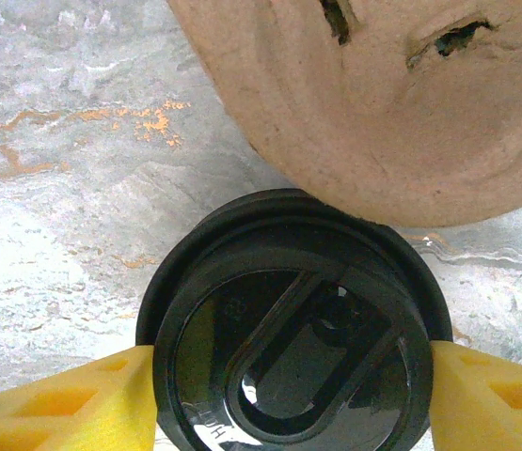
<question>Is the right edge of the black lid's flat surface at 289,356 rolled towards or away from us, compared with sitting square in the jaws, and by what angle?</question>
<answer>Towards by 3 deg.</answer>
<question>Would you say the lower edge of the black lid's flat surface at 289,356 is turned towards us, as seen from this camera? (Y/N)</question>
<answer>N</answer>
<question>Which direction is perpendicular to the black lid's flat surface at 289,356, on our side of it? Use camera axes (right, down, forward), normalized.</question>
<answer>x=-0.13, y=0.17, z=-0.98</answer>
